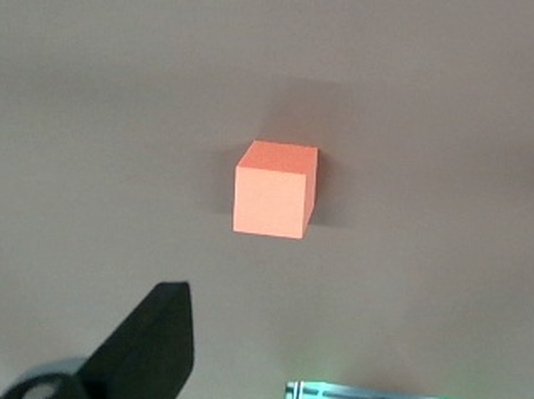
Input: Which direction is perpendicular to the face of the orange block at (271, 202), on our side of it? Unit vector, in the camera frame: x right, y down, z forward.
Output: (-0.21, 0.44, -0.87)
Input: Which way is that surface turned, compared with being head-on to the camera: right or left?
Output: left
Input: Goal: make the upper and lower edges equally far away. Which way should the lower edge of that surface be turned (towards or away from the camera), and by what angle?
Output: turn it towards the camera by 27 deg
